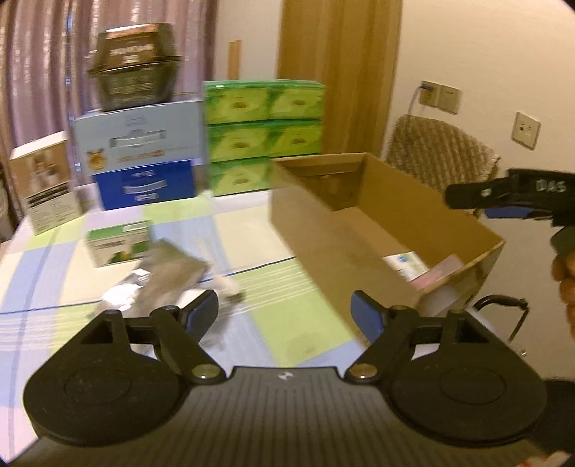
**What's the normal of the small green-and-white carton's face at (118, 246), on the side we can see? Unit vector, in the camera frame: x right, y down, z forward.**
x=0.43, y=0.52, z=-0.74

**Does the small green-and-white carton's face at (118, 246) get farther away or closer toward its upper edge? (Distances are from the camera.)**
Closer

